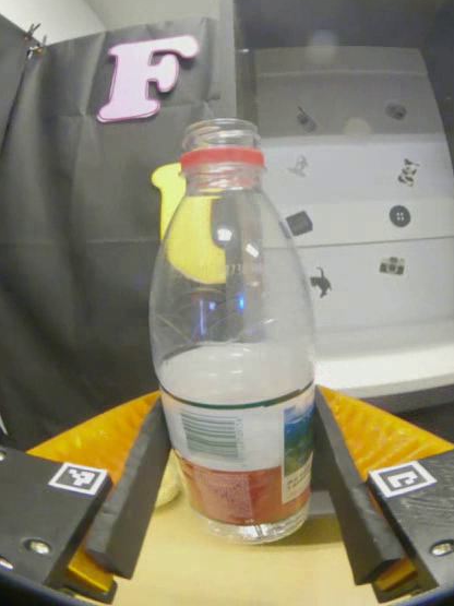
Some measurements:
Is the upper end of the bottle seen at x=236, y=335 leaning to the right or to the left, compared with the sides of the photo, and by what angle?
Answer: 5° left
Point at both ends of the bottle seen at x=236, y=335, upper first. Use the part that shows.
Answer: x=221, y=119 and x=256, y=543
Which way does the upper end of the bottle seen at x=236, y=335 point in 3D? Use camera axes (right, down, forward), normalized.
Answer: (-0.06, -1.00, -0.05)
